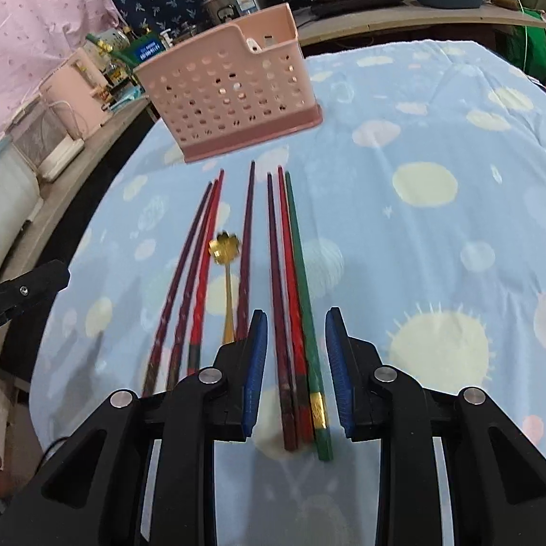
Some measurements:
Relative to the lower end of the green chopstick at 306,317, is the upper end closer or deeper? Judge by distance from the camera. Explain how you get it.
Ends: upper 287,171; lower 326,461
Axis, lower to upper (right, down, forward): [-0.05, -0.82, 0.57]
Result: deeper
